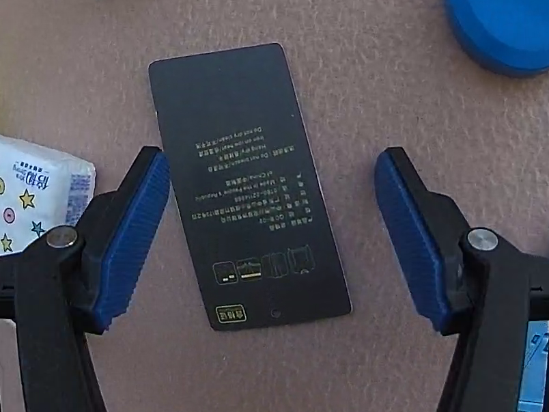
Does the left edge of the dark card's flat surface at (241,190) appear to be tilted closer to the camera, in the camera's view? no
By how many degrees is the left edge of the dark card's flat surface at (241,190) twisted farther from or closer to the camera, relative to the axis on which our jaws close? 15° farther
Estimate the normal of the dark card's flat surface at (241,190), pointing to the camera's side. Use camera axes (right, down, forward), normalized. [-0.25, 0.11, -0.96]
